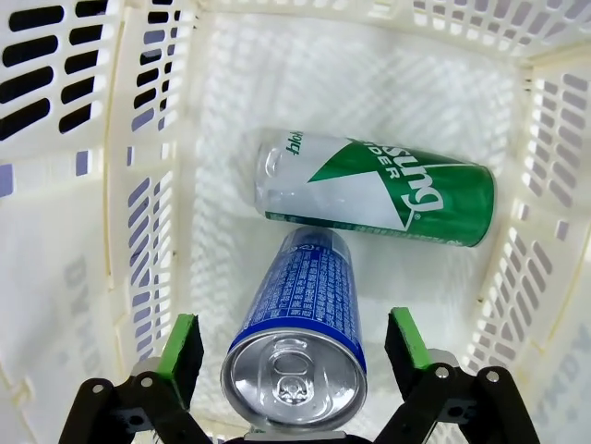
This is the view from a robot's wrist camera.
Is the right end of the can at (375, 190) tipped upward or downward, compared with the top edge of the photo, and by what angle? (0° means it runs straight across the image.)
Down by 10°

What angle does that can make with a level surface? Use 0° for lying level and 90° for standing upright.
1°

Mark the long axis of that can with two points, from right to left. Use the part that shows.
(493, 213) and (255, 171)

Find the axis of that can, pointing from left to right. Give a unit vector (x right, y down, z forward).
[0.99, 0.16, -0.06]

